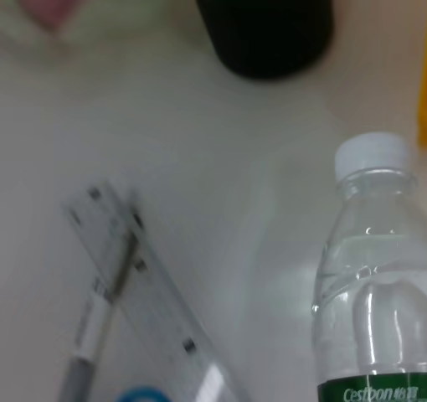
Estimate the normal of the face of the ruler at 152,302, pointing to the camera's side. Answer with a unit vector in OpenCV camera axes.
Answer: (-0.26, -0.42, -0.87)
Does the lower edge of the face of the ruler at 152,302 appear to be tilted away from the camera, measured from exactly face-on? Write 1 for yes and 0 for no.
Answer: 0
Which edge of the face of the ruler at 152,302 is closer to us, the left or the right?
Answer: right
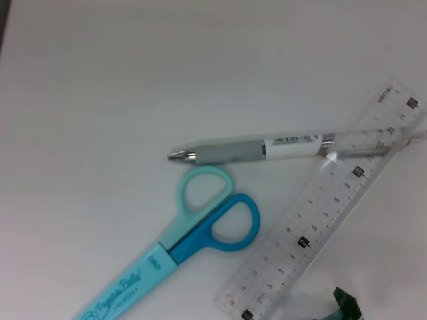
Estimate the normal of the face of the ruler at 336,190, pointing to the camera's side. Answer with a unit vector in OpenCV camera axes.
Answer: (-0.01, -0.22, -0.98)
